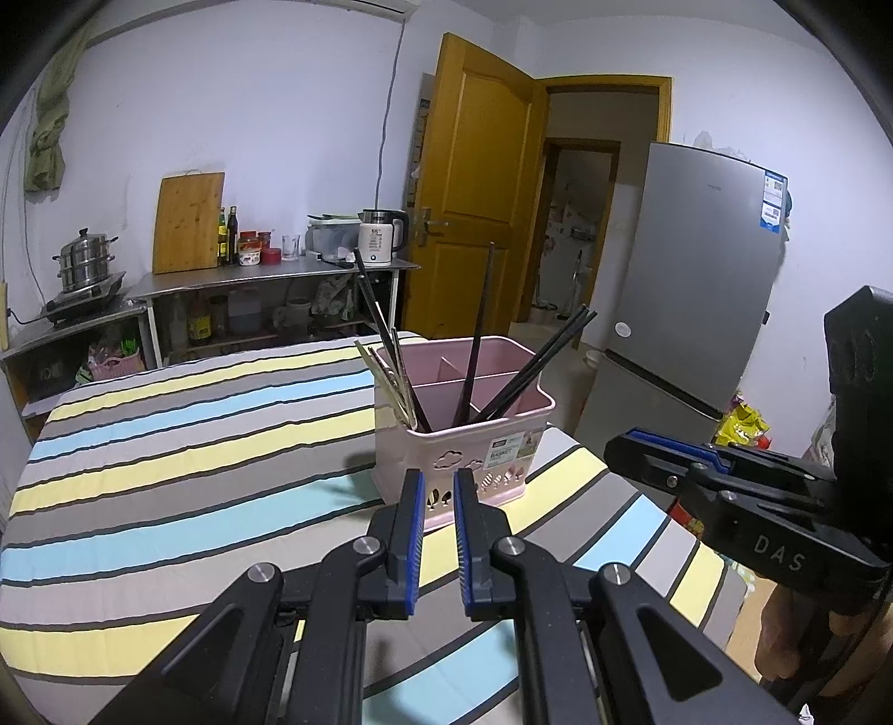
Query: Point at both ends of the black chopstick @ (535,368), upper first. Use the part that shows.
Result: (591,307) and (477,427)
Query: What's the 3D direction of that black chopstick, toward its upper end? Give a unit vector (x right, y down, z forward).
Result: (0.66, -0.73, -0.17)
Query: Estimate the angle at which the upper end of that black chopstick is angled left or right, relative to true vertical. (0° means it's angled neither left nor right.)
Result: Right by 30 deg
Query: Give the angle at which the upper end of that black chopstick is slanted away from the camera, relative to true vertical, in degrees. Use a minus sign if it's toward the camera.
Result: 21
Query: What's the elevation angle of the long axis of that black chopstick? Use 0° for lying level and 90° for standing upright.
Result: 55 deg
